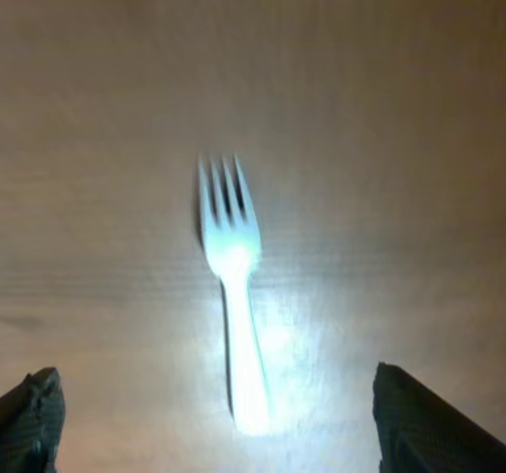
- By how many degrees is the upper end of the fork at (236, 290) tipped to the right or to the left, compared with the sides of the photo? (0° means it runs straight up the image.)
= 6° to the left
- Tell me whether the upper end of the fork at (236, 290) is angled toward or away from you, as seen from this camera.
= toward me
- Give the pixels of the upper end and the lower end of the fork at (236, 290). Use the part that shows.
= (222, 157) and (252, 435)
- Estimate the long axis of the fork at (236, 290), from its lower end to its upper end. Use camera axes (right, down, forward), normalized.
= (-0.07, -0.90, -0.43)
